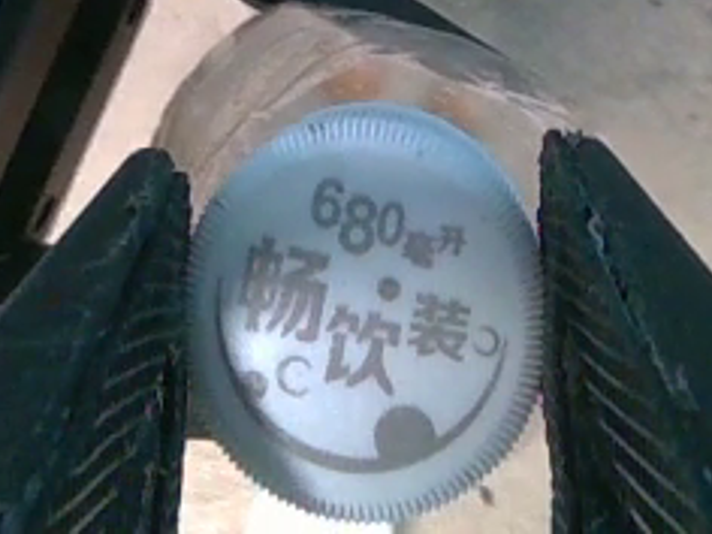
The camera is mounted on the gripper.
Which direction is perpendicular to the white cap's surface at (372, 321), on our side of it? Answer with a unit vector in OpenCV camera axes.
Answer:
x=0.01, y=0.16, z=-0.99
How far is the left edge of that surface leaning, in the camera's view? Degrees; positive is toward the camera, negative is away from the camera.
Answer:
2
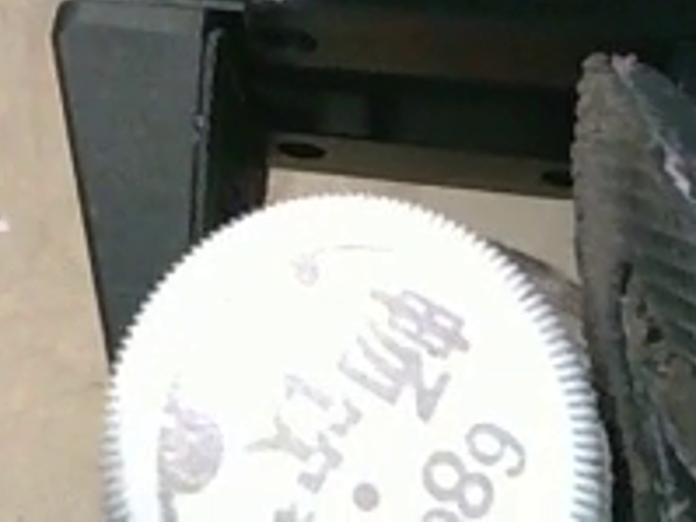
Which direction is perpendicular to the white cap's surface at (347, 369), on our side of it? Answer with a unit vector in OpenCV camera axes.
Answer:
x=-0.04, y=-0.24, z=-0.97
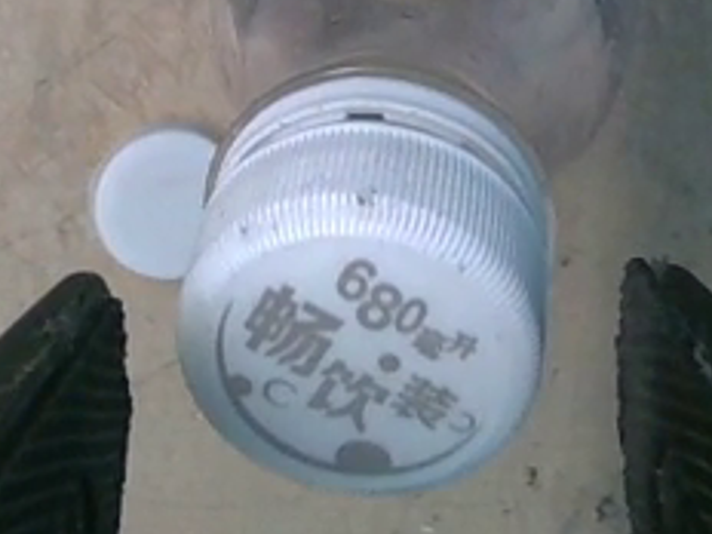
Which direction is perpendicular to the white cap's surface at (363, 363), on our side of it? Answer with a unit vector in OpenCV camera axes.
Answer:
x=-0.09, y=0.59, z=-0.80
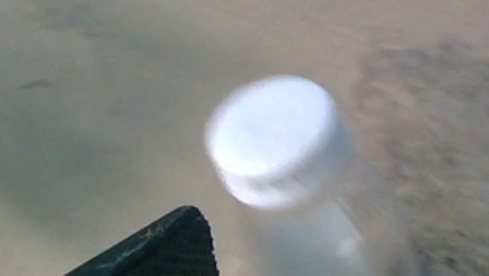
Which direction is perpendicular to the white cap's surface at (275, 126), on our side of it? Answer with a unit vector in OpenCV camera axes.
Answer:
x=-0.27, y=-0.56, z=-0.79
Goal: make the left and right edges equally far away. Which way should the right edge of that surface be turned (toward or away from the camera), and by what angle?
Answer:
turn it away from the camera by 17 degrees
